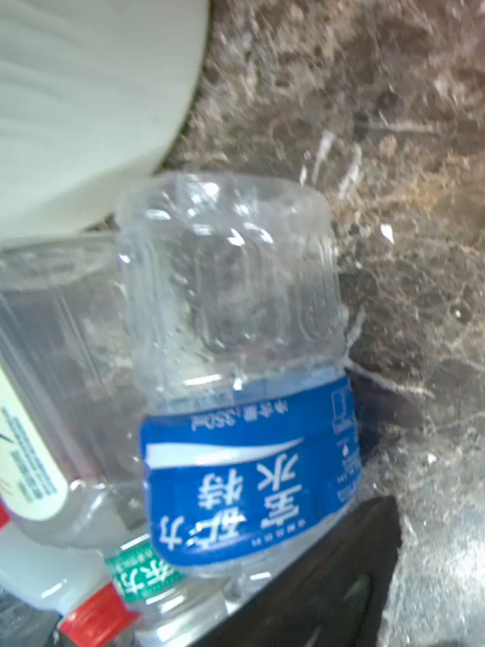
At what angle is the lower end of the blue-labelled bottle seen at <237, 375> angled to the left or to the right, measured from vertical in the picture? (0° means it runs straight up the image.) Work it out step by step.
Ends: lower <269, 585>; upper <207, 173>
Result: to the right by 9°
